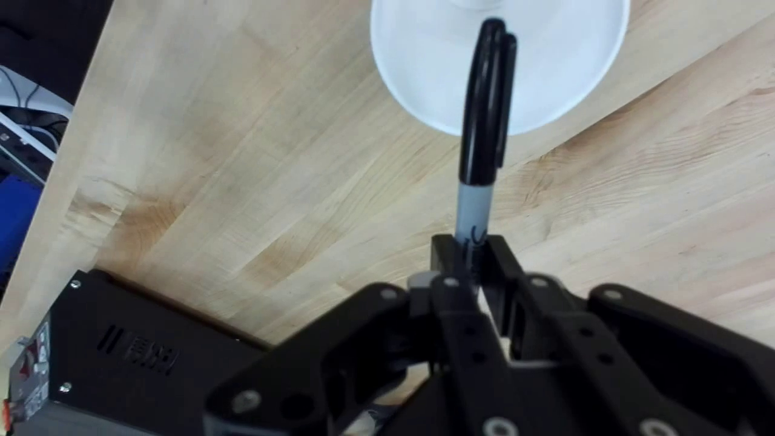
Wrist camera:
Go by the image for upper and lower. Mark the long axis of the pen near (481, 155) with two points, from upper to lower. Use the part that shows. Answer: (501, 19) and (463, 279)
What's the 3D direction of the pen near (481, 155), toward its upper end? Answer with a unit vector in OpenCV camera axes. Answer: (0.05, -0.91, -0.41)
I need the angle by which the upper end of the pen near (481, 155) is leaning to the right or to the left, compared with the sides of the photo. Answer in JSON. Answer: {"direction": "right", "degrees": 8}
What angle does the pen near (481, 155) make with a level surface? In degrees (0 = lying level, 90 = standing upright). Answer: 24°
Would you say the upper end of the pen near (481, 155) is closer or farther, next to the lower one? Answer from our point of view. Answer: Closer
